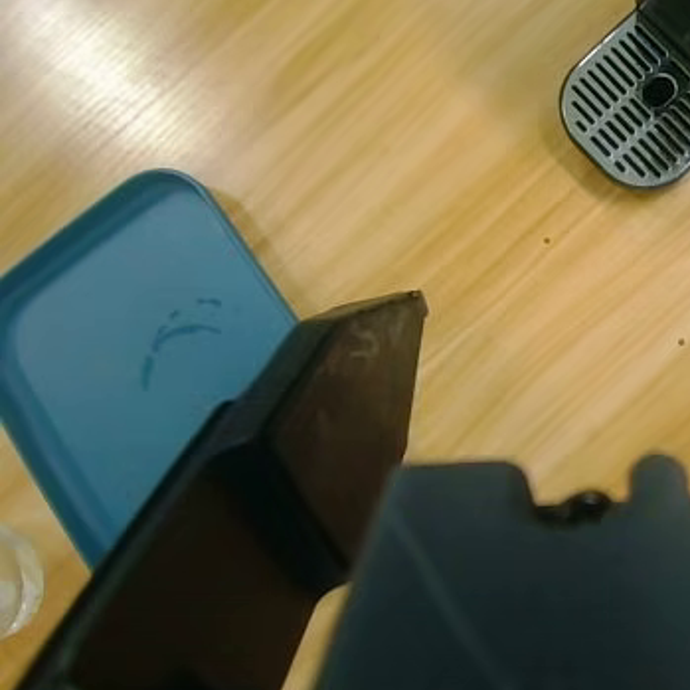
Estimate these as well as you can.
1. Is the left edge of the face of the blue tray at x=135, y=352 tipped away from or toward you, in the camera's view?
away
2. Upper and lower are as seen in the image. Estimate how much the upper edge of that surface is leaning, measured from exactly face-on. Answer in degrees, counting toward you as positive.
-3
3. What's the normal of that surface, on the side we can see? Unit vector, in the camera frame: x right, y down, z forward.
(-0.46, -0.04, -0.89)
